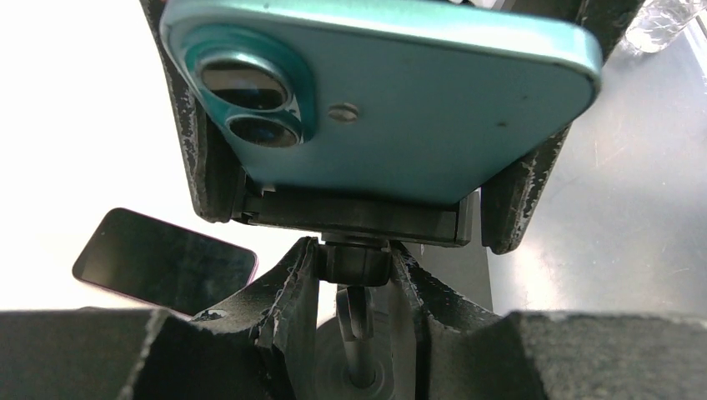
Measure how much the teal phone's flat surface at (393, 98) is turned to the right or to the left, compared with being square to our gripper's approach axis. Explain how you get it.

Normal (right, down, forward): x=-0.12, y=0.93, z=-0.35
Fingers: x=0.02, y=-0.76, z=0.65
Result: Left by 6°.

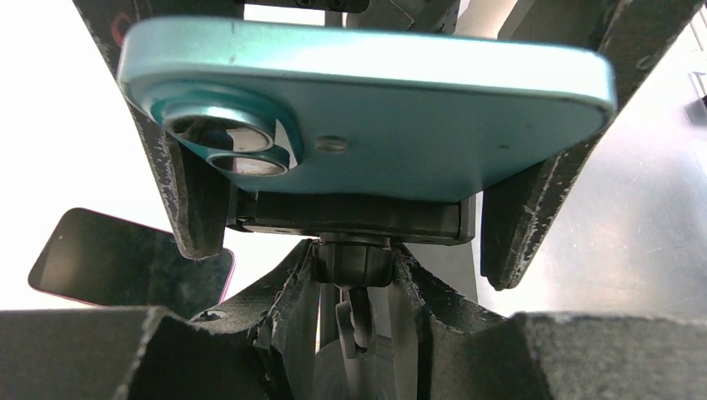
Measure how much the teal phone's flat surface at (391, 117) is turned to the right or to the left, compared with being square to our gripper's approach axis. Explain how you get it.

Normal (right, down, forward): x=-0.05, y=0.97, z=-0.25
Fingers: x=0.02, y=-0.76, z=0.65
Result: Left by 3°.

